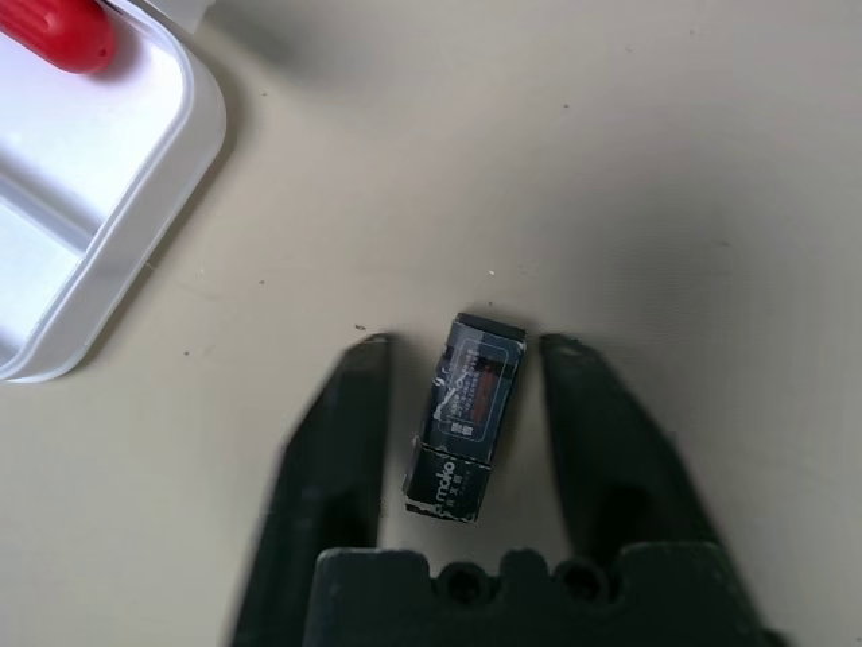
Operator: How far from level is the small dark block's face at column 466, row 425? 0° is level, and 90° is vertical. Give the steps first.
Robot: Normal (right, down, forward): [0.03, -0.01, -1.00]
Up: [-0.01, -0.02, -1.00]
Result: 2°
